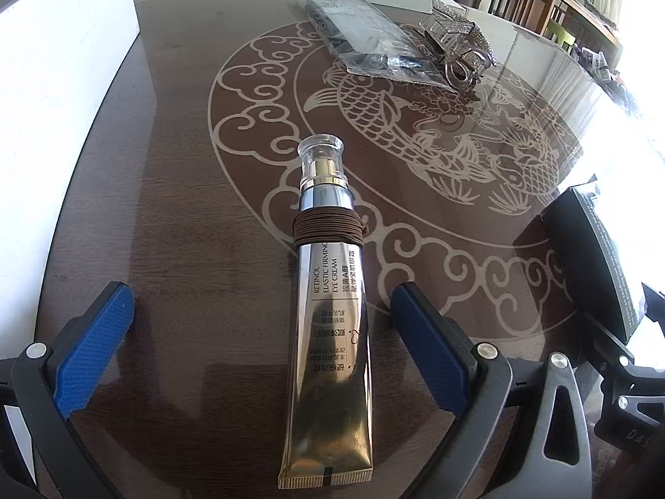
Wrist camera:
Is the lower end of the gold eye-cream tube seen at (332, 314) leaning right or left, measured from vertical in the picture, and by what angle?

Right by 1 deg

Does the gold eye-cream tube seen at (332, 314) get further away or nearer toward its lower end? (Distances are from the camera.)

Nearer

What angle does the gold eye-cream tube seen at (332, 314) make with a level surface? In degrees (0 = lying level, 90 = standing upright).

4 deg

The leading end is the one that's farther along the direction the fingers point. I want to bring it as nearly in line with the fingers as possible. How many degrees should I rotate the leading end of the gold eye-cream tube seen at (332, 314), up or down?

Turn it down by 43 deg

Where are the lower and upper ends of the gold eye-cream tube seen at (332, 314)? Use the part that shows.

(326, 490) and (320, 134)

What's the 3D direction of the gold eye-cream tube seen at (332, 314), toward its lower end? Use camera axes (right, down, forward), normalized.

[0.06, 0.93, -0.37]

